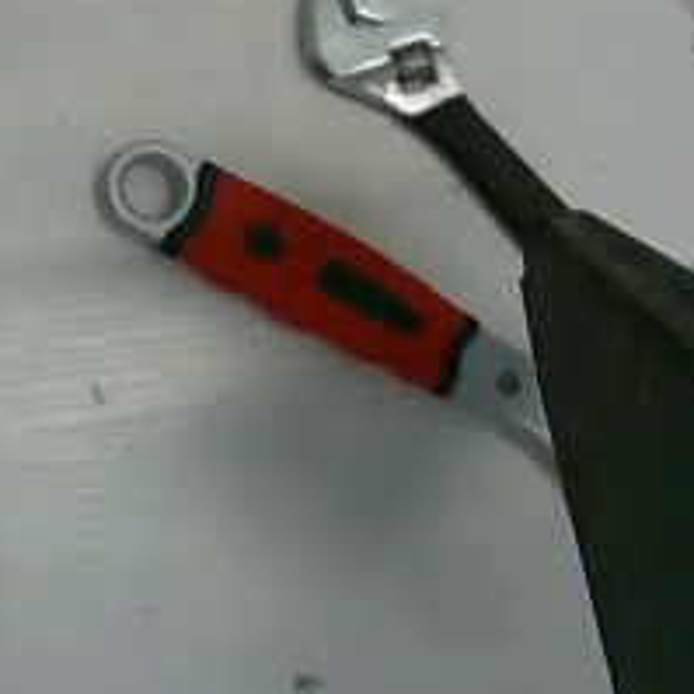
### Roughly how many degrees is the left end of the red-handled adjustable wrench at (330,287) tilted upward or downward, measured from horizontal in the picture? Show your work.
Ends: left (105,164); right (567,416)
Result: Up by 29°

